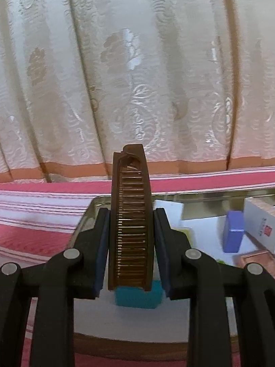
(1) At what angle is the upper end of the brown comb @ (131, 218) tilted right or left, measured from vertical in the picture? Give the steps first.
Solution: Ends: upper (130, 144); lower (132, 291)
Result: 1 degree left
